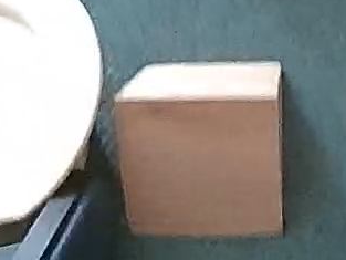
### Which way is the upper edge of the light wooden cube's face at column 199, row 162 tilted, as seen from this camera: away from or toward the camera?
Toward the camera

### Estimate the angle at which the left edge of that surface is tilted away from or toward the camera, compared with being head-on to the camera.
Away from the camera by 9°

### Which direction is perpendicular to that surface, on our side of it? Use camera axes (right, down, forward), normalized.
x=-0.18, y=0.32, z=-0.93

